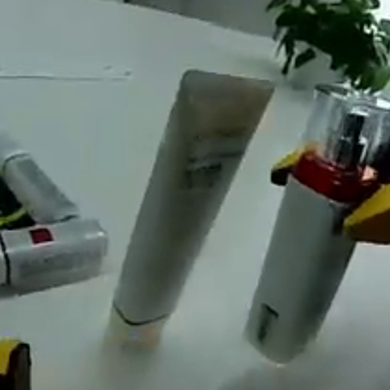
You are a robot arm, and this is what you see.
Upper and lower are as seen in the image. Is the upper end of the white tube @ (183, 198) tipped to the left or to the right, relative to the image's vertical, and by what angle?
To the right by 22°

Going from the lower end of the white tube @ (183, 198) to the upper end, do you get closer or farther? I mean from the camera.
Closer

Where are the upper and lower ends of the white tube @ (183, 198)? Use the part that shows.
(238, 68) and (133, 329)

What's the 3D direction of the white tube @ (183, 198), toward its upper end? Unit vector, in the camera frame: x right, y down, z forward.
[0.34, -0.79, -0.50]

